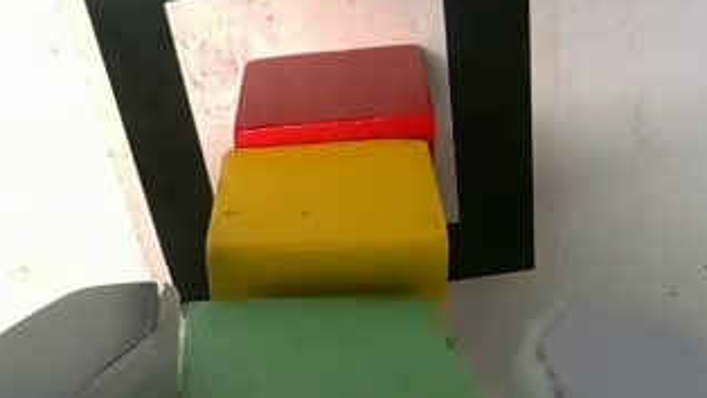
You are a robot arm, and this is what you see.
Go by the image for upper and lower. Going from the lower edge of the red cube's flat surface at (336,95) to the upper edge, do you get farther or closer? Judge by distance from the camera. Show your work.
Normal (right, down, forward): x=-0.04, y=-0.87, z=-0.50
Result: farther

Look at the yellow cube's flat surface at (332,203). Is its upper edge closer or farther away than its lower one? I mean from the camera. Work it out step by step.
Normal (right, down, forward): x=-0.03, y=-0.88, z=-0.47
Result: farther away

